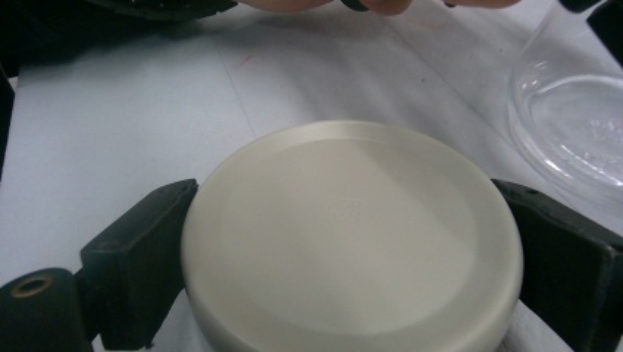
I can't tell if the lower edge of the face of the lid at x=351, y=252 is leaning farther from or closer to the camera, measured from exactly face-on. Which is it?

Closer to the camera.

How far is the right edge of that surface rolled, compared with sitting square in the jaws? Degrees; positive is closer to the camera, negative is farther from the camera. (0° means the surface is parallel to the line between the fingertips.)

2

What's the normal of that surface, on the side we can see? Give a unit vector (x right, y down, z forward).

x=-0.02, y=-0.67, z=-0.74

